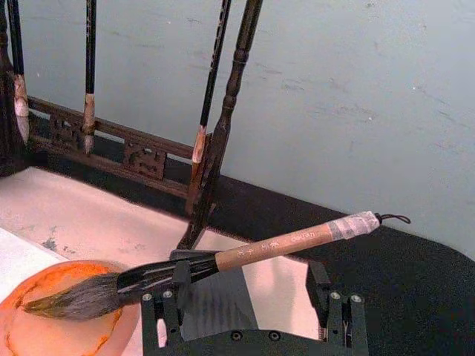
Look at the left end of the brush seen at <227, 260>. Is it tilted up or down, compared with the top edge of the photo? Down
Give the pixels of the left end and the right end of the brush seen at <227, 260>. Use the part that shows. <24, 315> and <405, 210>
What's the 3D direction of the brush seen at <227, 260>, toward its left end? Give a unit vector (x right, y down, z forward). (-0.96, 0.27, 0.01)
